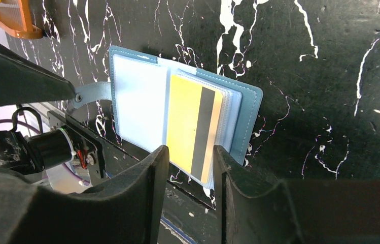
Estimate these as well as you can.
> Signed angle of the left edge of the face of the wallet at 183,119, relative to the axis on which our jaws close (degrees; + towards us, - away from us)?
-39
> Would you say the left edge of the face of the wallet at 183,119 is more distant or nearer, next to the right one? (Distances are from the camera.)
more distant
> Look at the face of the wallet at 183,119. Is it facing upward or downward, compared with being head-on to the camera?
down
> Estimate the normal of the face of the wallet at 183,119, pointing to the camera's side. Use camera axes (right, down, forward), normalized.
(-0.65, 0.26, -0.72)
